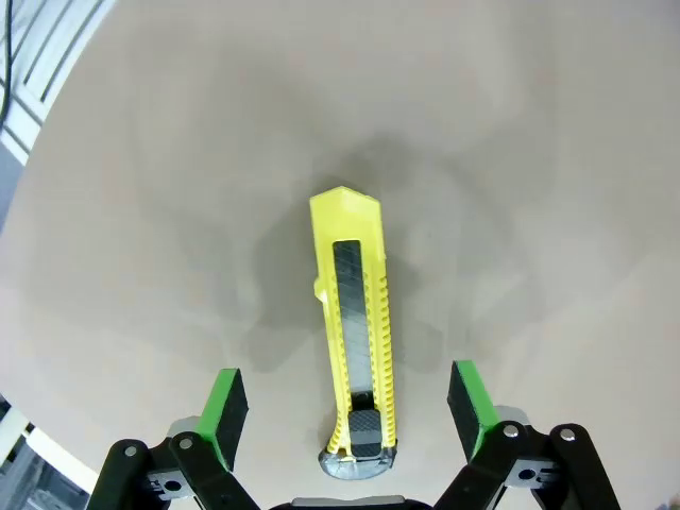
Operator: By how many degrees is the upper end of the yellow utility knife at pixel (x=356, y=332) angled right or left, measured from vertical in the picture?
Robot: 6 deg left.
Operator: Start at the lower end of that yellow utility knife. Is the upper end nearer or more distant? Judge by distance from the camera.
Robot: Nearer.
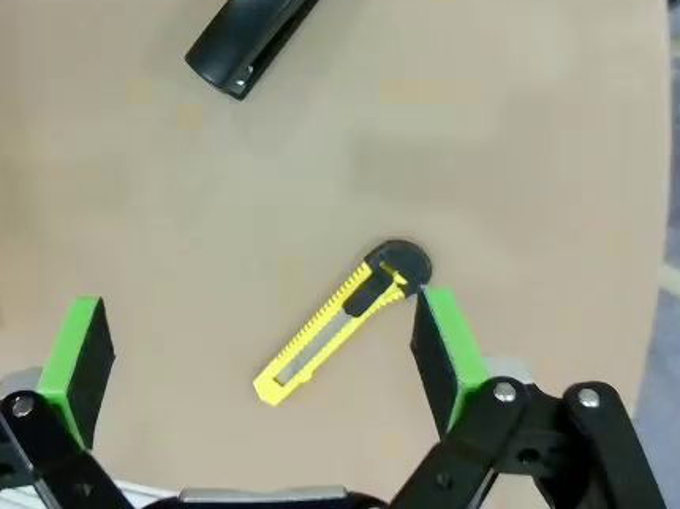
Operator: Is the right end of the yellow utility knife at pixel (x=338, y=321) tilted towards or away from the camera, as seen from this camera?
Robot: Towards.
